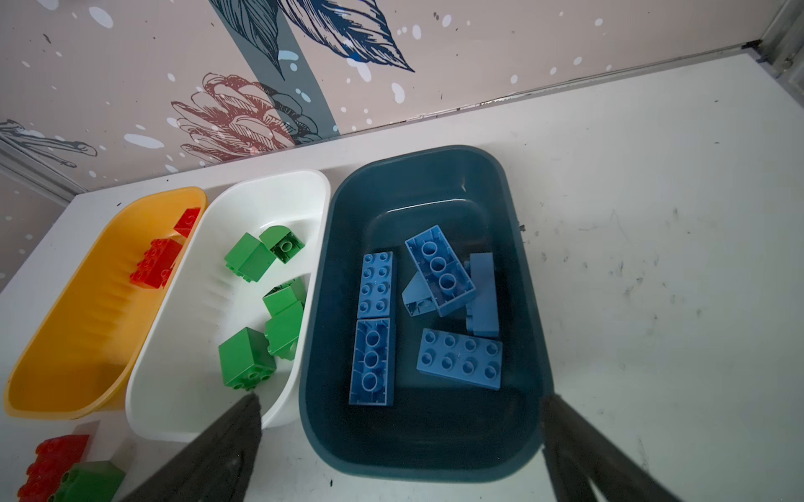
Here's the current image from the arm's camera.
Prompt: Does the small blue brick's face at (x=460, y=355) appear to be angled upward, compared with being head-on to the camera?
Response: yep

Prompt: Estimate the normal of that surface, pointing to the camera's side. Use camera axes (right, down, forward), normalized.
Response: x=-0.25, y=-0.50, z=-0.83

